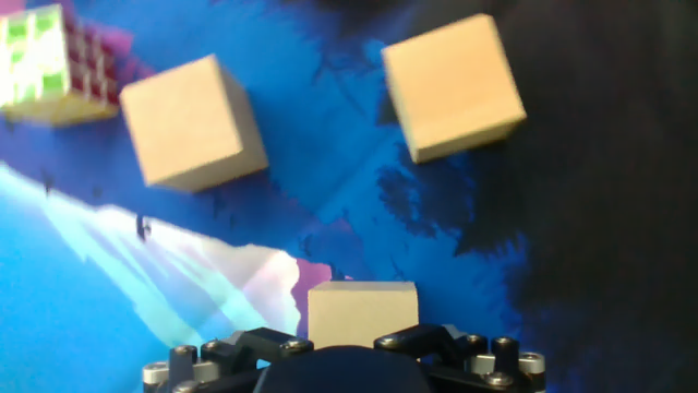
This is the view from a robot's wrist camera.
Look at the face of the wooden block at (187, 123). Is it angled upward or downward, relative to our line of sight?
upward

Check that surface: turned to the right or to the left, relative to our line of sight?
to the left

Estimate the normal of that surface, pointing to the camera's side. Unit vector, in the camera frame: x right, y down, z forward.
[-0.10, -0.08, -0.99]

